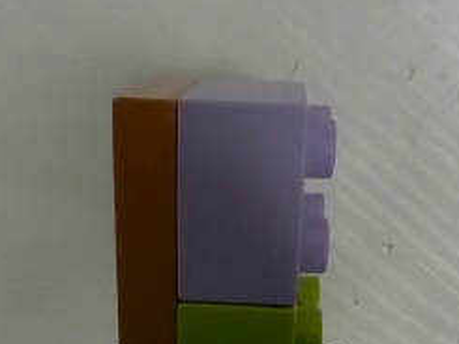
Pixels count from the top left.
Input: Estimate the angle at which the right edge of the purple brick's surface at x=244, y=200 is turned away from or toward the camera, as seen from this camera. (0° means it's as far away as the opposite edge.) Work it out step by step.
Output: Normal (right, down, forward): [-0.09, 0.19, -0.98]
Result: Toward the camera by 4°
